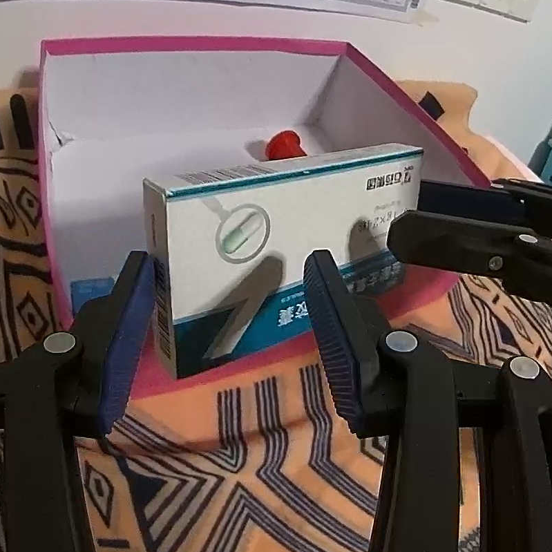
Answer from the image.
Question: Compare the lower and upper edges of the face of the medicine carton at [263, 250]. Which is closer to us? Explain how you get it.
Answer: Normal (right, down, forward): (0.59, 0.34, -0.73)
Result: upper

